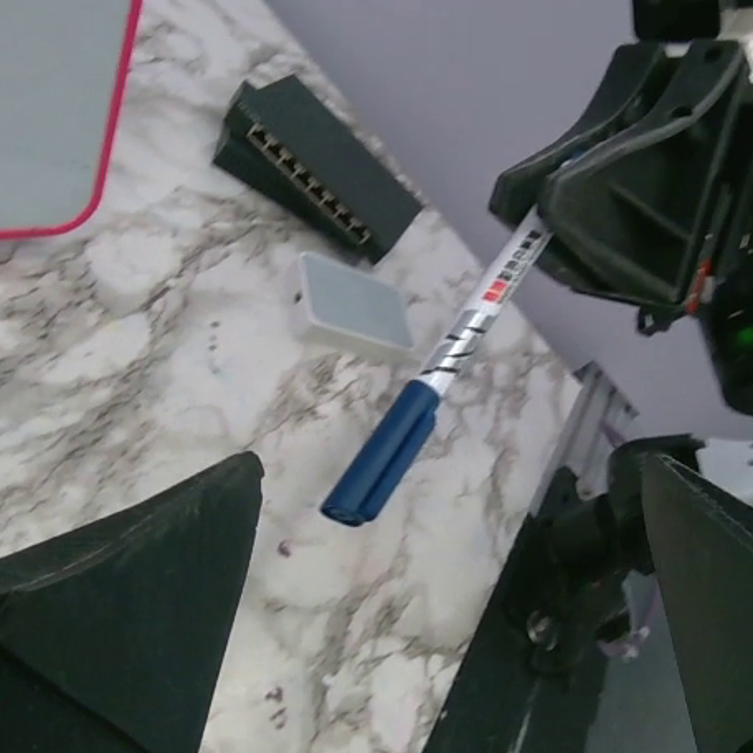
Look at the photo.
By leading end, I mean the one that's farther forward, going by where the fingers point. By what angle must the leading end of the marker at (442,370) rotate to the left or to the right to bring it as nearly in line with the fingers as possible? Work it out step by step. Ends: upper (542,216); lower (341,525)
Axis, lower to upper (right, down, forward): x=0.53, y=-0.77, z=0.35
Fingers: x=0.10, y=-0.76, z=0.65
Result: Turn it 29 degrees to the left.
